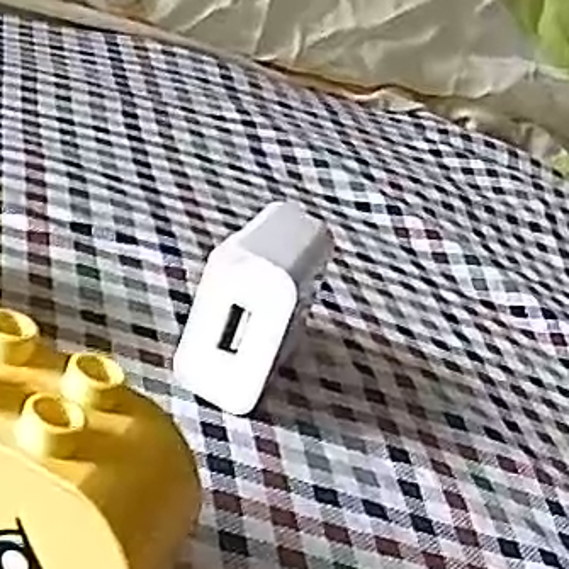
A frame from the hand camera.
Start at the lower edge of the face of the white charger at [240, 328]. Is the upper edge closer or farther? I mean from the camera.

closer

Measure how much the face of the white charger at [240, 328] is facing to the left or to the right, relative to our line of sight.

to the left by 19 degrees

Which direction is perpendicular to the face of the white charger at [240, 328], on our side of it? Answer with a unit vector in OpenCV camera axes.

(-0.27, 0.25, -0.93)

